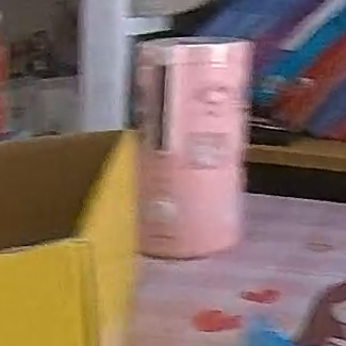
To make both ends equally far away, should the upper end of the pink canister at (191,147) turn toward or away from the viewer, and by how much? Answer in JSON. {"turn": "away", "degrees": 12}
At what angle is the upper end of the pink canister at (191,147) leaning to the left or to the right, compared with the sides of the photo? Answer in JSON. {"direction": "left", "degrees": 1}
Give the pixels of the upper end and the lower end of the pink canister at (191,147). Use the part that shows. (192,37) and (194,259)
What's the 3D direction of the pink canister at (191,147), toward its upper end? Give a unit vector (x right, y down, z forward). x=-0.06, y=-0.97, z=-0.23
